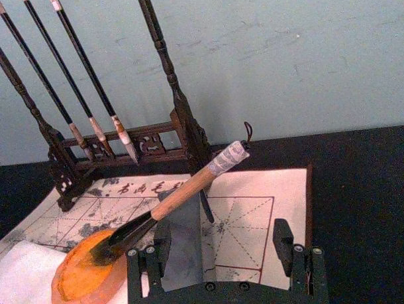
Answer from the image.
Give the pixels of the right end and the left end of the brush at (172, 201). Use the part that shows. (246, 144) and (84, 269)
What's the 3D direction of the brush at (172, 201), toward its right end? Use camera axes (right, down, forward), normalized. x=0.63, y=-0.54, z=-0.57
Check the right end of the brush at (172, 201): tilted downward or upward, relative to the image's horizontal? up
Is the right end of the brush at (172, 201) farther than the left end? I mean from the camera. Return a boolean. false
